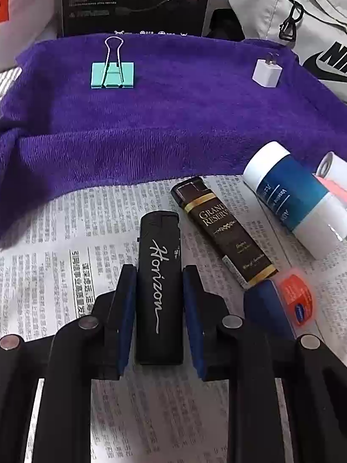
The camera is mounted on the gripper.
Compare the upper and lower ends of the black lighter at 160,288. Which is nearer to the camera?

Lower

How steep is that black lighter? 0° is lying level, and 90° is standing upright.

5 degrees

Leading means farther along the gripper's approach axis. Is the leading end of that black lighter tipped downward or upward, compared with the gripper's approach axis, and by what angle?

43 degrees up

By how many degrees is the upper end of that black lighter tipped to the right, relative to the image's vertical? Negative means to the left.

0

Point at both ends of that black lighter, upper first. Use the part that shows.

160,210 and 161,365

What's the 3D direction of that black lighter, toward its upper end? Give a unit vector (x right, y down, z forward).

x=-0.03, y=-0.90, z=0.44

